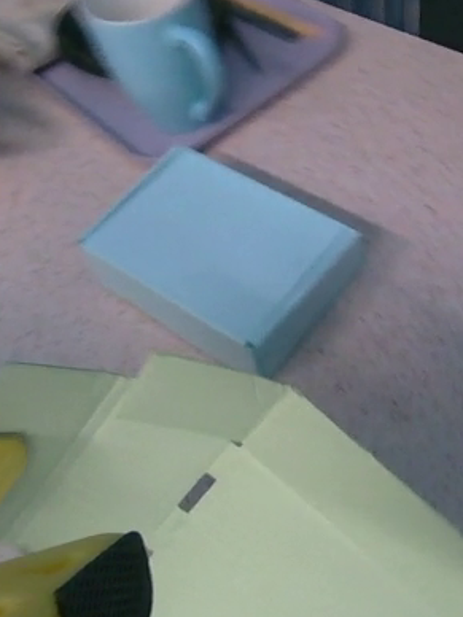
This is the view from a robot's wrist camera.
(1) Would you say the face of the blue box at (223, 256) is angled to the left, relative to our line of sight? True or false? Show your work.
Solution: Normal (right, down, forward): [-0.25, -0.54, -0.80]
Result: true
